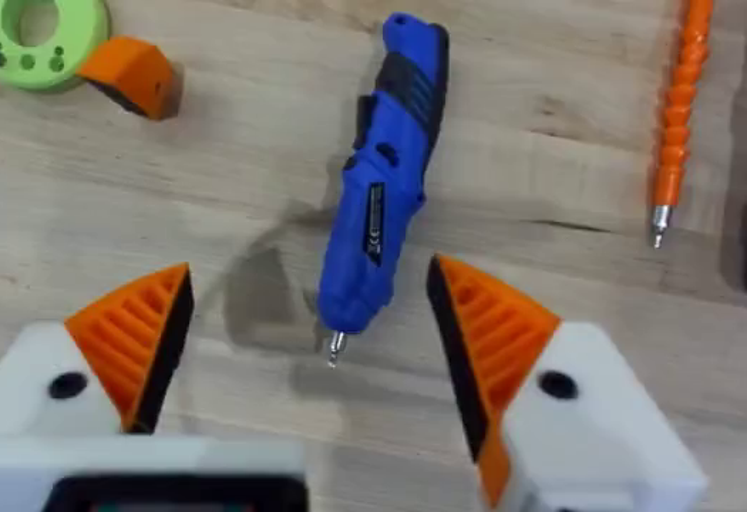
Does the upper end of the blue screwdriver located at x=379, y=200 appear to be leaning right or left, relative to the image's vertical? right
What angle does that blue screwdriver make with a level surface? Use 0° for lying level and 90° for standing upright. 3 degrees
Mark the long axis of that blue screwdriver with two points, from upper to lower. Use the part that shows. x=432, y=19 and x=330, y=365
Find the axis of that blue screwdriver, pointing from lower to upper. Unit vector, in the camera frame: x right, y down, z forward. x=0.28, y=-0.96, z=0.05
